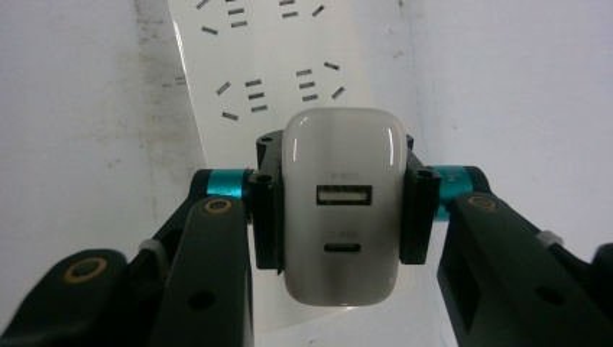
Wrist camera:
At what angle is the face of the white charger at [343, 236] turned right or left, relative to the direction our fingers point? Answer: 1° left
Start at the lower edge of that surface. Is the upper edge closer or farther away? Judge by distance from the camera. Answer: closer
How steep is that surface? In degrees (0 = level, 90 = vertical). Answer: 14°
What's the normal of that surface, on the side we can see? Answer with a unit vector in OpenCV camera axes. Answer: (-0.01, 0.19, -0.98)
